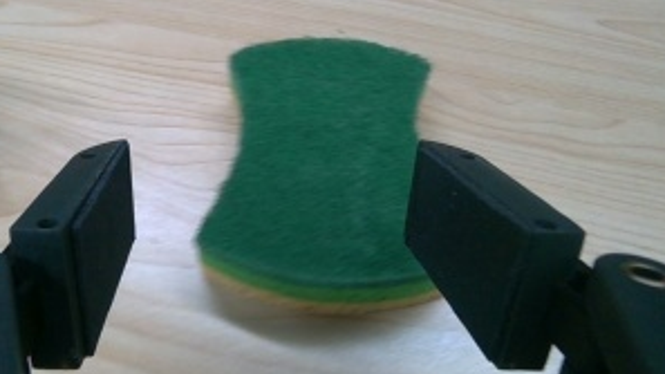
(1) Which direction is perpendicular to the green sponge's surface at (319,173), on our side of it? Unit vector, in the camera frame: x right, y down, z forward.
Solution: [0.08, -0.54, -0.84]
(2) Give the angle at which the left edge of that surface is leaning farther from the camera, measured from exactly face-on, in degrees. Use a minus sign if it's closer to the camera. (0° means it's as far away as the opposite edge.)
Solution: -4
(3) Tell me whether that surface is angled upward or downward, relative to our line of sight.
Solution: up
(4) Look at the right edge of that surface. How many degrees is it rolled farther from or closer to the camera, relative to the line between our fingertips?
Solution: closer by 6 degrees
